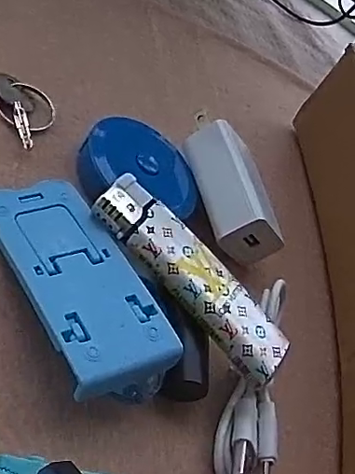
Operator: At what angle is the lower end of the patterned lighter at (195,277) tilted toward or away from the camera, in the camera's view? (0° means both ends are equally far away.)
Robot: 0 degrees
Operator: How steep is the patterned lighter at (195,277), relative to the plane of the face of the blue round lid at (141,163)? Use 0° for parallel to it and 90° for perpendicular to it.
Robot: 5 degrees
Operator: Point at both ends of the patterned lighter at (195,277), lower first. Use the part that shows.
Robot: (277,371) and (105,189)
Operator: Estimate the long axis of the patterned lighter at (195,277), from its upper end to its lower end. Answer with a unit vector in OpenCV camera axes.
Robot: [0.74, 0.67, -0.06]
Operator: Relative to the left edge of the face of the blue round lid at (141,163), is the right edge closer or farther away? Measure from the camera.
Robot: Farther away
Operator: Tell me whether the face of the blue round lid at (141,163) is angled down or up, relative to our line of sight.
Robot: Up
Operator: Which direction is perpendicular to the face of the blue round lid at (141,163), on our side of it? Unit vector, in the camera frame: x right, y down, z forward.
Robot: [0.54, -0.53, -0.65]
